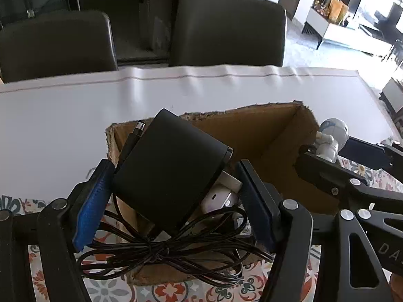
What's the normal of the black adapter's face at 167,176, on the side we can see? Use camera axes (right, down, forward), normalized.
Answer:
(0.04, -0.04, -1.00)
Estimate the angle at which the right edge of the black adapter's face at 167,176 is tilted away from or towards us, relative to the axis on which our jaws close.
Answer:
towards us by 6°
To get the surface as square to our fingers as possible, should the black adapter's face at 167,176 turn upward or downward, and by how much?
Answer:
turn it downward by 29°
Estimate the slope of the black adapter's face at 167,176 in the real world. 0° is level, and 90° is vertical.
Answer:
26°
